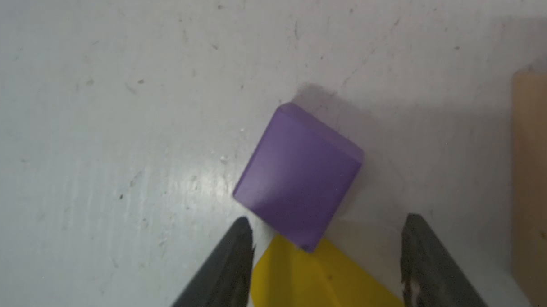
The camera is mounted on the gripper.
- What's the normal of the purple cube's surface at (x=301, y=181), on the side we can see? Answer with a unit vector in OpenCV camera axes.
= x=-0.24, y=0.24, z=-0.94
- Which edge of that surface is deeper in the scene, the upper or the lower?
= the lower edge
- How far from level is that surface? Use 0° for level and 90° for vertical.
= 1 deg
